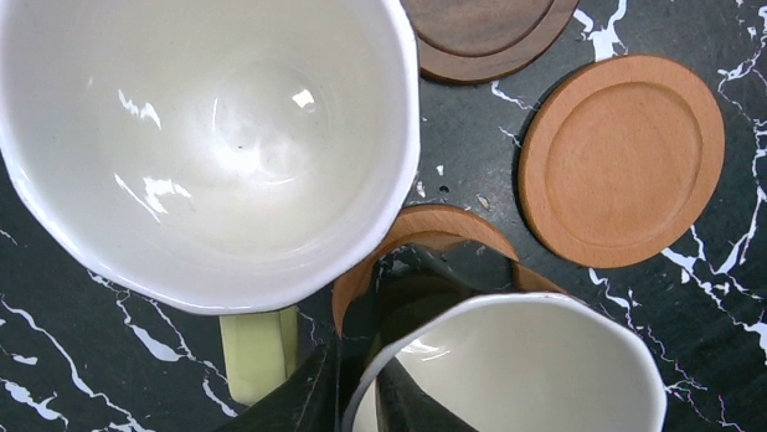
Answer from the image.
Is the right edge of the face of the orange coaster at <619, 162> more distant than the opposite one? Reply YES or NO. YES
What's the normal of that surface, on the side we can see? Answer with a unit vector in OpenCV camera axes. [0.09, 0.15, -0.99]
